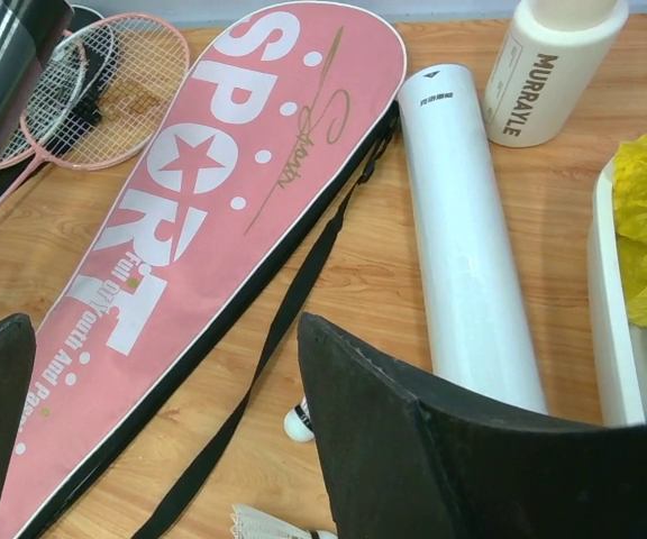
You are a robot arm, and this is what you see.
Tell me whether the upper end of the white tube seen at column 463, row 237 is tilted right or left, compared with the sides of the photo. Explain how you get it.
Ends: upper column 431, row 66; lower column 495, row 412
Result: Left
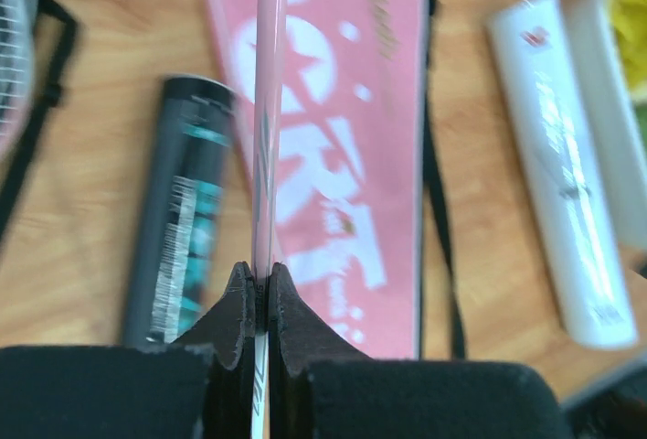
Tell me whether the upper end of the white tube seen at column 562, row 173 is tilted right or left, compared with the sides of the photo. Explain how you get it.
Ends: upper column 520, row 3; lower column 605, row 348
Result: Left
